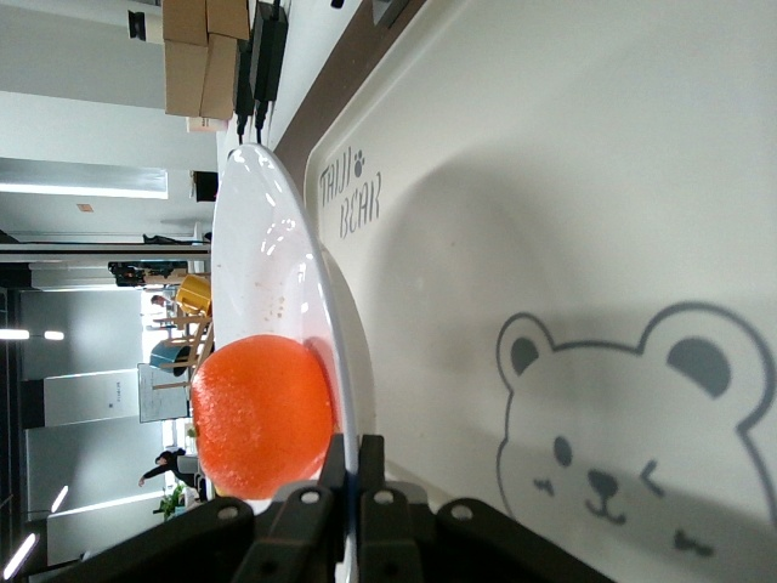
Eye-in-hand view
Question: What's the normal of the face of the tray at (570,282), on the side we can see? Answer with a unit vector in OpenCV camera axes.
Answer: x=-0.90, y=0.02, z=-0.43

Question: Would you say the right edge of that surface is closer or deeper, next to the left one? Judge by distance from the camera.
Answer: Closer.

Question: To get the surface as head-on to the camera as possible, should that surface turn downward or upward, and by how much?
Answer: Turn it up by 1°.

